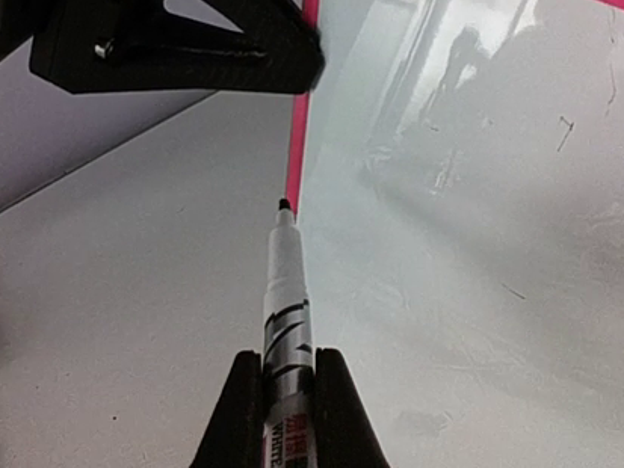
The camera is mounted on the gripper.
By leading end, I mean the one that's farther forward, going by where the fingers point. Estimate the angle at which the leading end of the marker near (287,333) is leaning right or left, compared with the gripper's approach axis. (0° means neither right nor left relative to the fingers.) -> 1 degree left
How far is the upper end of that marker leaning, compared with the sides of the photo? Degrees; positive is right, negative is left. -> 0
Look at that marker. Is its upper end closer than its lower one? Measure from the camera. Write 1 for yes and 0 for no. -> 0
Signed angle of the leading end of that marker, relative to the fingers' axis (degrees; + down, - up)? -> 5
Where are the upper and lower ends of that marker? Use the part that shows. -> (286,200) and (289,467)
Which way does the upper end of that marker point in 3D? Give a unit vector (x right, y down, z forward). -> [-0.05, -0.58, 0.81]
